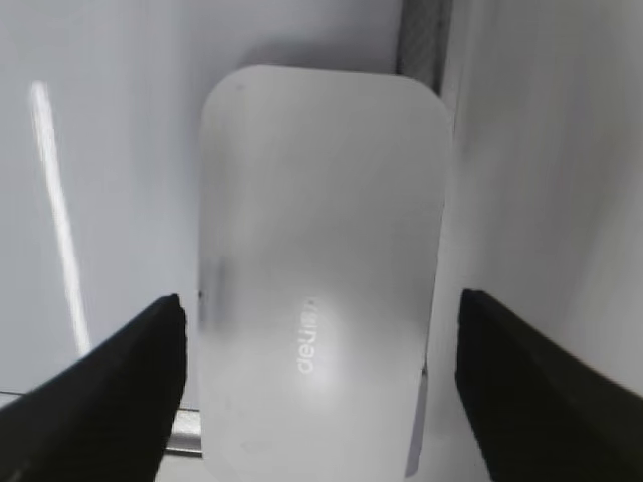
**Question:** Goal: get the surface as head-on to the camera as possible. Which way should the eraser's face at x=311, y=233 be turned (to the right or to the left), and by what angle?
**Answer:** turn it right by 6°

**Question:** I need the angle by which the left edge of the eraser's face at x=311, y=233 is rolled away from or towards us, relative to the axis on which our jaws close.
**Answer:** away by 7°

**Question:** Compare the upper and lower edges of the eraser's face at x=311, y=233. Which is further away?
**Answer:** lower

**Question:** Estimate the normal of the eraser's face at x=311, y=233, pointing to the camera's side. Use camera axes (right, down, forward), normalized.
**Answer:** x=-0.09, y=0.26, z=-0.96

